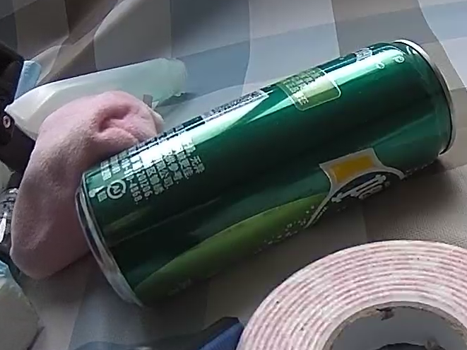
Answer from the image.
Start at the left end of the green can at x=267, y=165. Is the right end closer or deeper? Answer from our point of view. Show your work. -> Ends: right x=445, y=83; left x=93, y=254
Axis, left to right (right, down, forward): x=0.90, y=-0.43, z=0.11
Result: deeper
